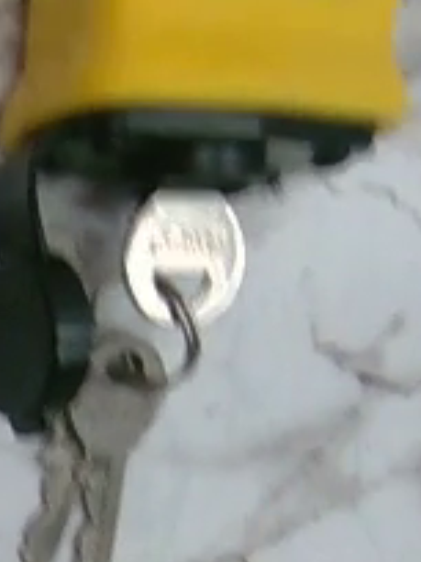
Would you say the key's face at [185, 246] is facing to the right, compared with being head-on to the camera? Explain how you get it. Normal (right, down, forward): x=0.58, y=0.03, z=-0.81
Result: Yep
